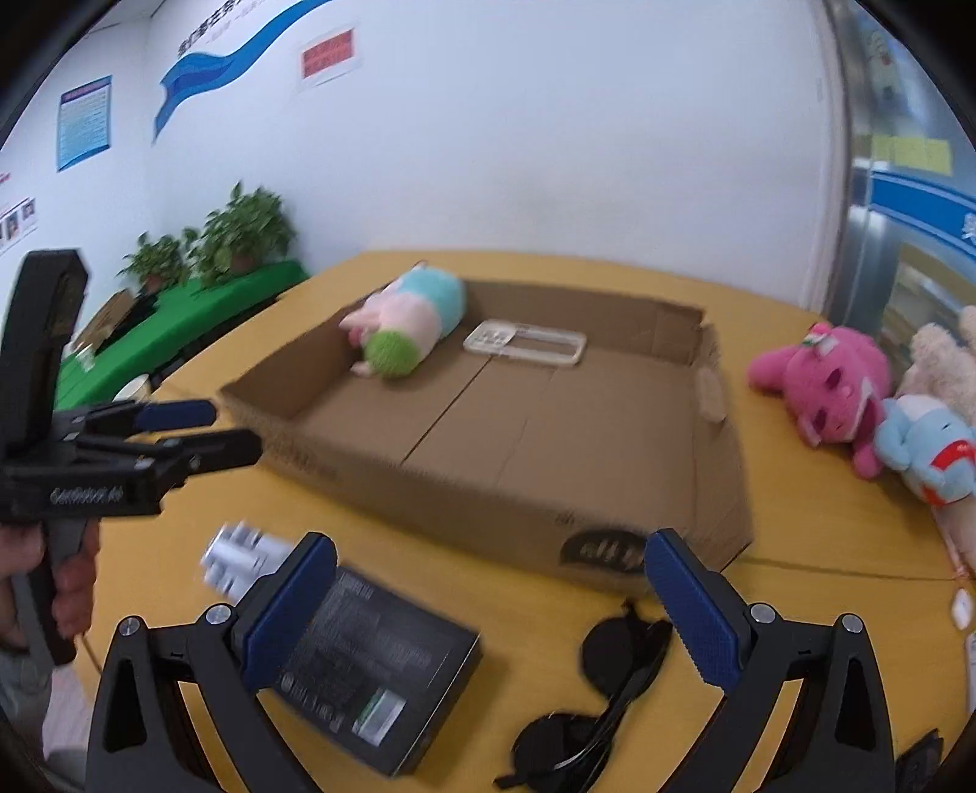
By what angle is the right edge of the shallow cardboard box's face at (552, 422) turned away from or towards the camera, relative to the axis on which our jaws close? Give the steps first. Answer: Normal (right, down, forward): [-0.05, -0.79, -0.60]
Line between the fingertips: [1.00, 0.00, 0.01]
Result: 4 degrees towards
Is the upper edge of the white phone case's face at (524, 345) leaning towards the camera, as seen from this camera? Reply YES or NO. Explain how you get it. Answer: Normal (right, down, forward): [-0.04, -0.79, -0.62]
Result: NO
